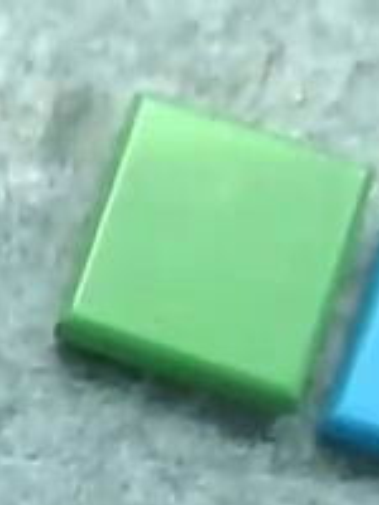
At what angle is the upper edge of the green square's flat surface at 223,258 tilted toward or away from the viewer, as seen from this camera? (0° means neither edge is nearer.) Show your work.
Normal (right, down, forward): (0.20, -0.43, -0.88)
Result: Away by 26°.

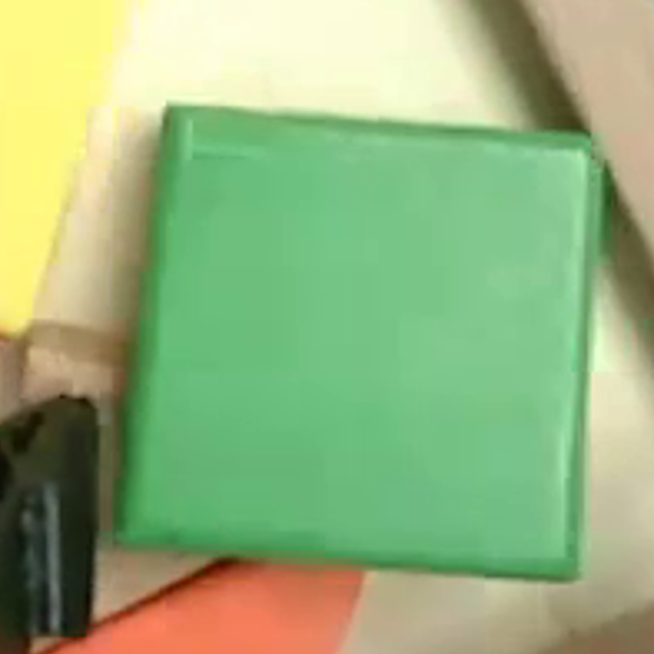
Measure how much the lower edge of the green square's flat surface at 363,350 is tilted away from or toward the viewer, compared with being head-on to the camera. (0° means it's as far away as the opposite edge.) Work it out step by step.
Normal (right, down, forward): (0.05, 0.14, -0.99)
Result: Away by 9°.

